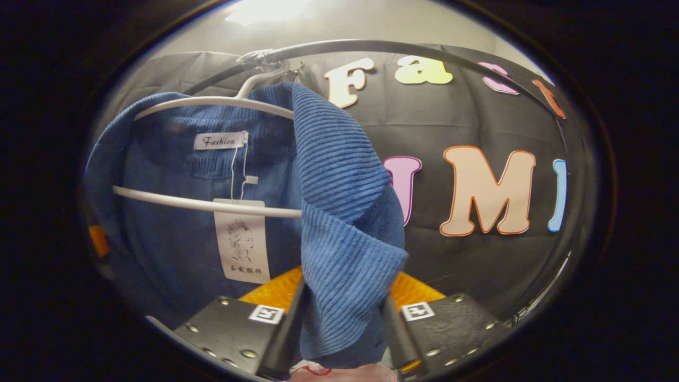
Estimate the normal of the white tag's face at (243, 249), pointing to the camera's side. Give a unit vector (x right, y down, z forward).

x=0.28, y=0.02, z=-0.96

